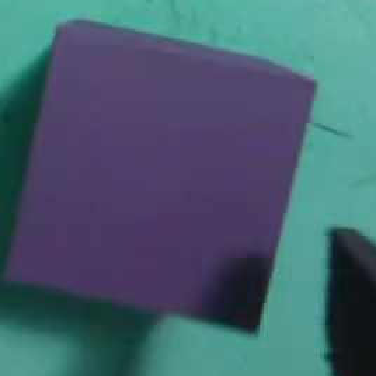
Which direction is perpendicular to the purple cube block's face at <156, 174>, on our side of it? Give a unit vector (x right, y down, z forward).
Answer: x=0.09, y=0.24, z=-0.97
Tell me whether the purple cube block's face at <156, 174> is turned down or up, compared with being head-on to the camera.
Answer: down
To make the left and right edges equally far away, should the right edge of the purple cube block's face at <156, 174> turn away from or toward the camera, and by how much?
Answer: turn it 3 deg toward the camera
